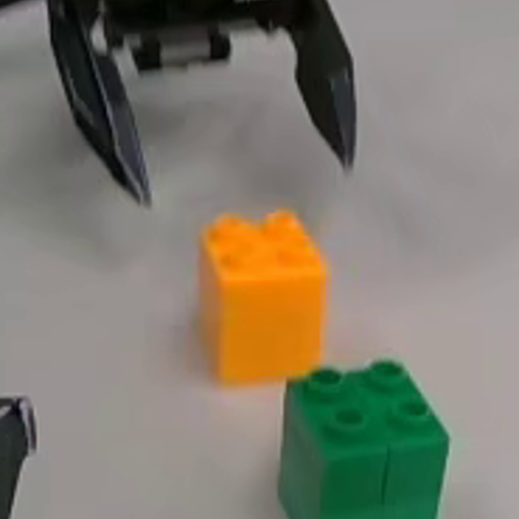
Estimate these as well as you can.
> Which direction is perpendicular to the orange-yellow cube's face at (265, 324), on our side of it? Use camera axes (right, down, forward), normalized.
[0.24, 0.54, -0.81]
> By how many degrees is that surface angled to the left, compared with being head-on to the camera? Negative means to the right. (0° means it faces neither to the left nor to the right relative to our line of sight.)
-18
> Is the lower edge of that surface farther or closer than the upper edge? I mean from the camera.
farther
